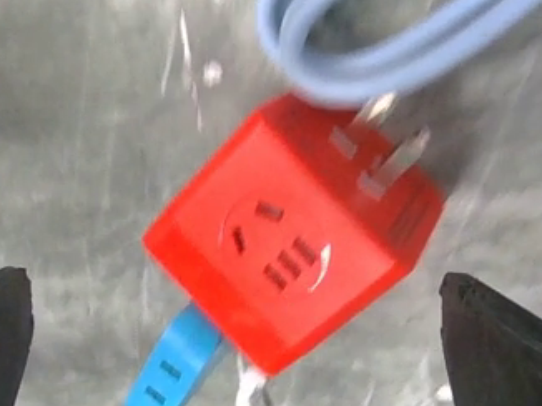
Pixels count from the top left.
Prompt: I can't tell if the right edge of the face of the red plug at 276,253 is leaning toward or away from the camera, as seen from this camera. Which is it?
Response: Toward.

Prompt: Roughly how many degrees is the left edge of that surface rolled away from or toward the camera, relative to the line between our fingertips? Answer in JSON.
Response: {"direction": "away", "degrees": 21}

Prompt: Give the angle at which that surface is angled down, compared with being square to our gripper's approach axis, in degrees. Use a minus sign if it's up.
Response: -31

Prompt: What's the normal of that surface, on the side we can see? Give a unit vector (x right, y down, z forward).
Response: (-0.35, 0.32, -0.88)

